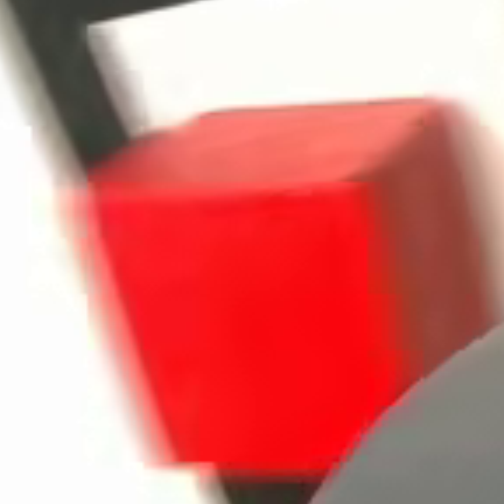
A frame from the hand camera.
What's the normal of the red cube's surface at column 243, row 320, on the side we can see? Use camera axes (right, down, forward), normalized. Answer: [-0.40, 0.35, -0.85]
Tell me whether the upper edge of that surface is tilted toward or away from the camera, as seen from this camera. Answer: toward the camera
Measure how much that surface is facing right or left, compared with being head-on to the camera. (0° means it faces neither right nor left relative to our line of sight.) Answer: 26° left
